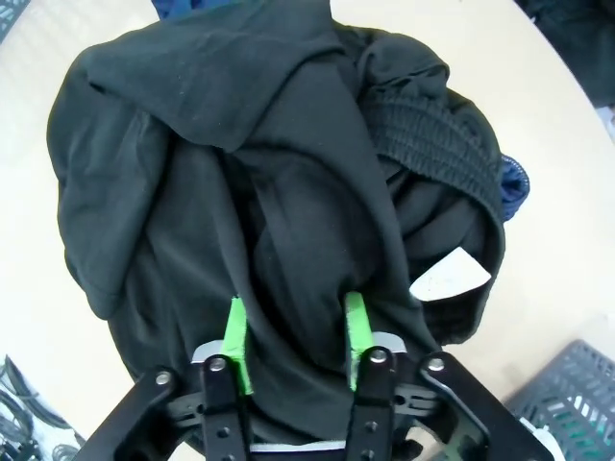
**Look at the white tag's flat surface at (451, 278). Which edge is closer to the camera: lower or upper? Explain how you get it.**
Normal (right, down, forward): [0.05, 0.37, -0.93]
Result: upper

